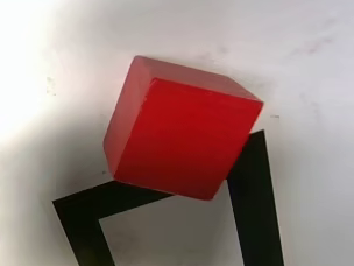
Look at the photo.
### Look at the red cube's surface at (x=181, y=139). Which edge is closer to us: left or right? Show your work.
Normal (right, down, forward): [0.22, 0.33, -0.92]
Result: The left edge

